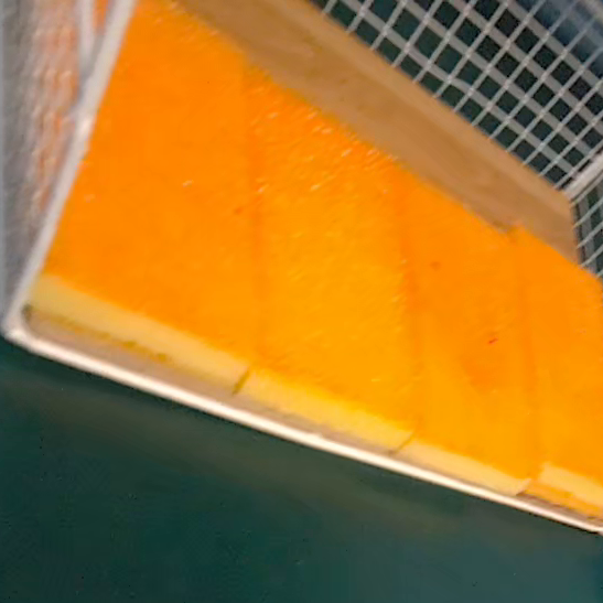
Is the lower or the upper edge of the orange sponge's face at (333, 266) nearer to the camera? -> lower
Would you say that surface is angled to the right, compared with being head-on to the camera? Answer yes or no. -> yes
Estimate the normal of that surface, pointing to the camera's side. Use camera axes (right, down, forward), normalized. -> [0.51, -0.55, -0.66]
